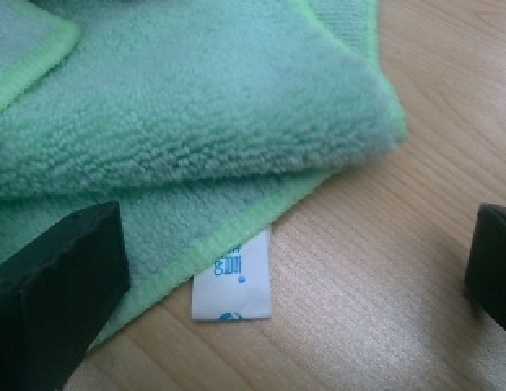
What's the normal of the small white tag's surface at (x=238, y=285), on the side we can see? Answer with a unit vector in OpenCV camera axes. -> [-0.05, -0.42, -0.91]
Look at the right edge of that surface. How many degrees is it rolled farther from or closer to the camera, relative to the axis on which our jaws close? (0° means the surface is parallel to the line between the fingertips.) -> closer to the camera by 1°
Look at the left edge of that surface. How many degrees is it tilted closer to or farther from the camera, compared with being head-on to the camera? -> farther from the camera by 5°
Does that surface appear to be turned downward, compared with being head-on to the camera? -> no
